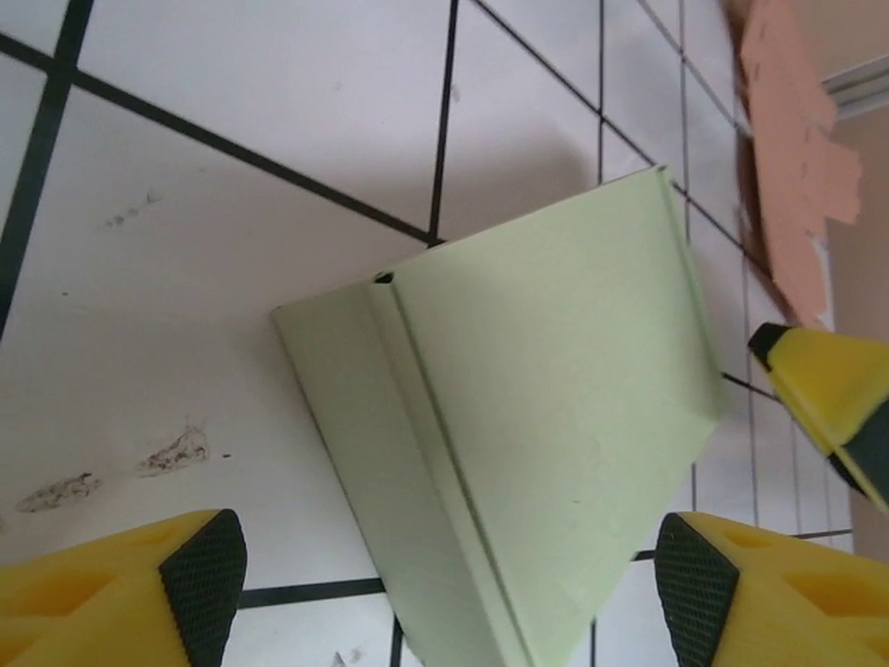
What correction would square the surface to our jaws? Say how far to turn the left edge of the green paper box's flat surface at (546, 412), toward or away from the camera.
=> Turn it 44 deg away from the camera
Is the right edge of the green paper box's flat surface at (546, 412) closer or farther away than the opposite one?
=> Farther away
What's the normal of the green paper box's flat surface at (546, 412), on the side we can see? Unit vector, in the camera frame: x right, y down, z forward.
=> [0.69, -0.12, -0.71]
